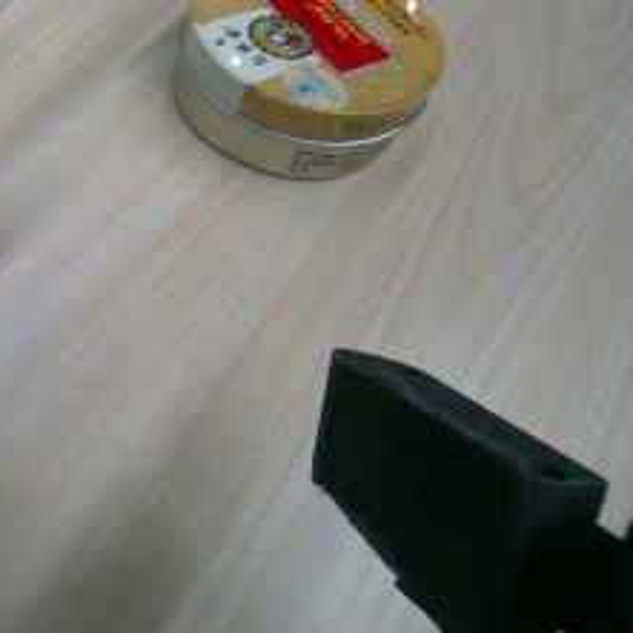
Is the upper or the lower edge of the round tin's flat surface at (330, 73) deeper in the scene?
The upper edge.

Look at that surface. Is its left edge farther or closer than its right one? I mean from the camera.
Closer.

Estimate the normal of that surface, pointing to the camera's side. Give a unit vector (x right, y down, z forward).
(0.42, -0.49, -0.76)

